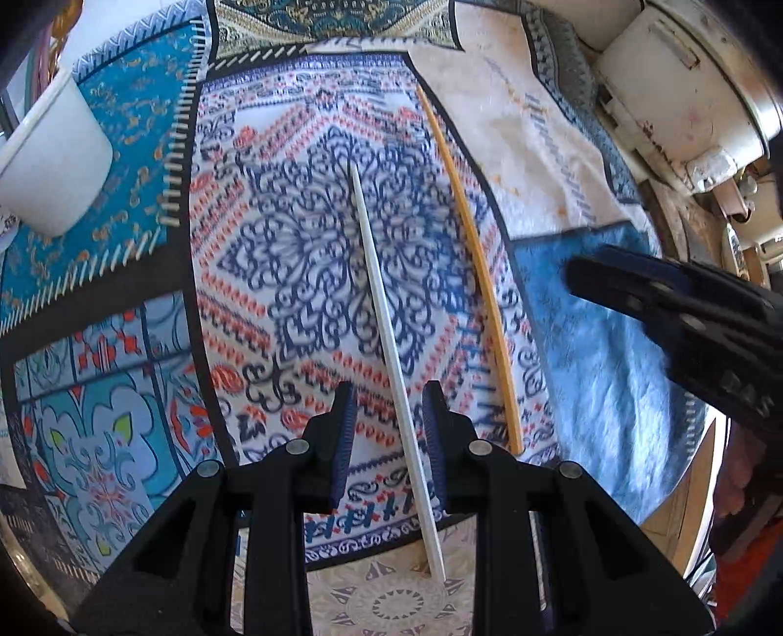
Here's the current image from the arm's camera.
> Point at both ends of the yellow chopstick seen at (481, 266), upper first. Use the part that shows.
(417, 85) and (517, 454)
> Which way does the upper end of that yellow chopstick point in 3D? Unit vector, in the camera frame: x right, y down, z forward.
(-0.19, -0.97, 0.12)
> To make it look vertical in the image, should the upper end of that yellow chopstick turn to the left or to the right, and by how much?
Turn it right by 15°.
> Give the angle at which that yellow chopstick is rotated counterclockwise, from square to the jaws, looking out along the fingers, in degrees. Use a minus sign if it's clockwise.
12
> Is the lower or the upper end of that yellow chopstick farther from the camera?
Upper.
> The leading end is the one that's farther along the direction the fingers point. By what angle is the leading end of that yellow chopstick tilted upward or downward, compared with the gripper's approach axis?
Up by 67°.
